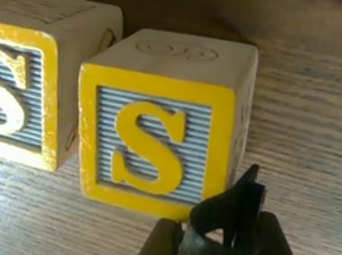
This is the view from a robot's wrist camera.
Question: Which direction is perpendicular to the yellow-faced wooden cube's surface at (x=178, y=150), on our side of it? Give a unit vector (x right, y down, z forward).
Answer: x=-0.27, y=0.40, z=-0.87

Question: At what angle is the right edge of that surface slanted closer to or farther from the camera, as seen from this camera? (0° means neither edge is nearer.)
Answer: 17 degrees closer.

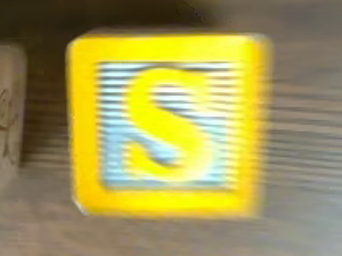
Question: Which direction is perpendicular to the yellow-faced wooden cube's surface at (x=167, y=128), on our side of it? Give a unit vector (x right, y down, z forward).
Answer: x=0.02, y=0.21, z=-0.98

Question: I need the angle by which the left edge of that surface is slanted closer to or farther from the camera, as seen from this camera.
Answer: 1 degree closer.

